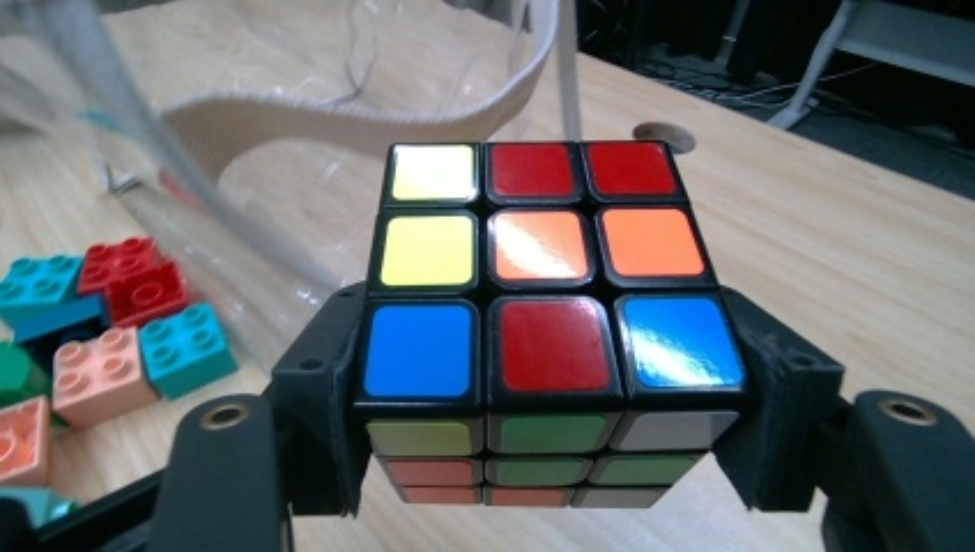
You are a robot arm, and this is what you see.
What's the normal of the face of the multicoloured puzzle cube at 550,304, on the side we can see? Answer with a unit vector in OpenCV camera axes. [-0.01, -0.58, -0.82]
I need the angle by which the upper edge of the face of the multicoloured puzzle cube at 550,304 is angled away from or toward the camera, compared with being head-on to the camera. Away by 32 degrees
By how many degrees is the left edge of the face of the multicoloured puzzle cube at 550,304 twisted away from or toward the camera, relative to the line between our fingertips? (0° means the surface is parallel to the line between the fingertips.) Away by 1 degree
